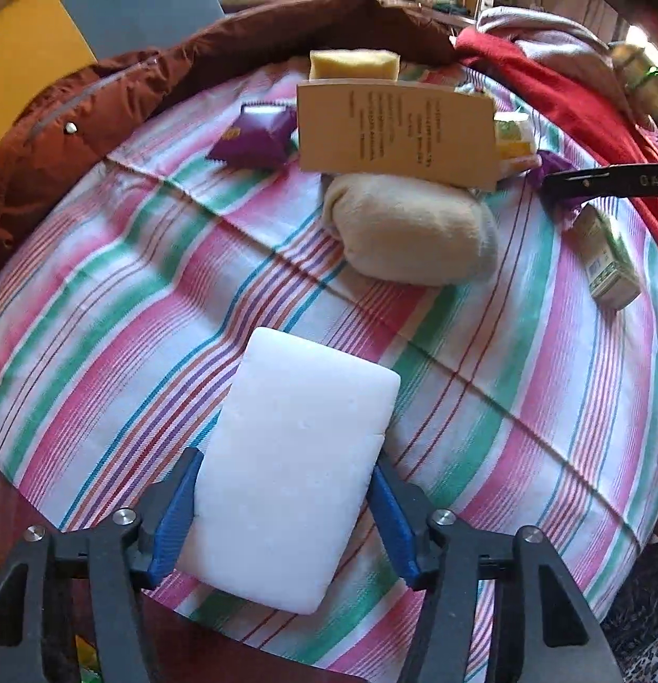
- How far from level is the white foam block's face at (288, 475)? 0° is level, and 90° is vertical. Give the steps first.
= Normal (right, down, forward): (0.08, -0.34, -0.94)
Up: (0.03, -0.37, -0.93)
Result: 3°.
